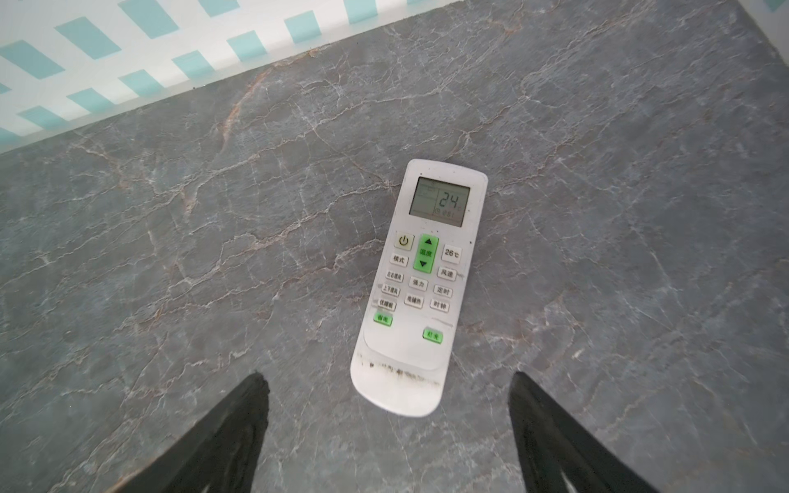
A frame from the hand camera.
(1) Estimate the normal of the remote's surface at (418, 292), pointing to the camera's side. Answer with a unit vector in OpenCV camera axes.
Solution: x=-0.11, y=-0.23, z=-0.97
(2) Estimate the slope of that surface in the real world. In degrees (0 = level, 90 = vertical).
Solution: 1°.
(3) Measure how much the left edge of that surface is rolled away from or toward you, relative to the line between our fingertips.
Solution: Away by 8°.
